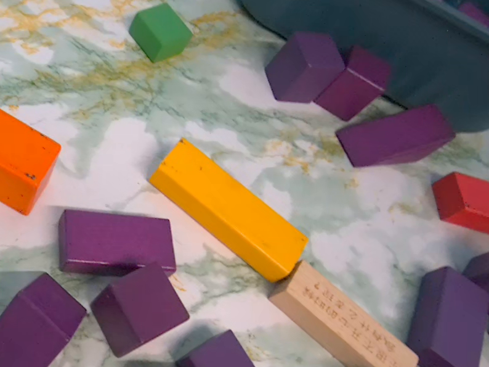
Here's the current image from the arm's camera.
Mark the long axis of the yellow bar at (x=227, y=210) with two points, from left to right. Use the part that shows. (x=166, y=157) and (x=295, y=268)
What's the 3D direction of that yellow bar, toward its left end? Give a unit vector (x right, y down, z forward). (-0.74, -0.67, -0.12)
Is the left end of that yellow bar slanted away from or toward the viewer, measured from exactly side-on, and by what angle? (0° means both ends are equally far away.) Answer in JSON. {"direction": "toward", "degrees": 8}
